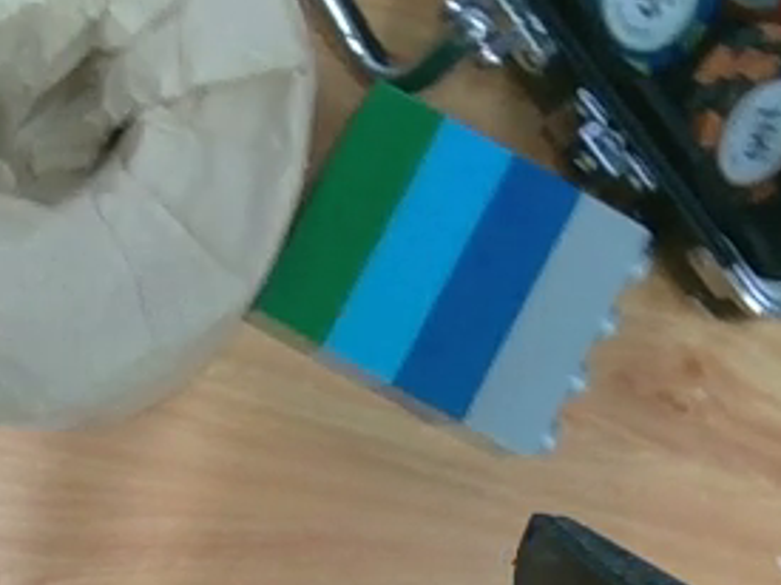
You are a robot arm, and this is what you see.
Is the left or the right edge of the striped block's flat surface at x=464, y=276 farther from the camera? right
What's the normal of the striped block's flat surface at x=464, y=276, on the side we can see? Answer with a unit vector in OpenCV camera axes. x=0.20, y=-0.10, z=-0.98
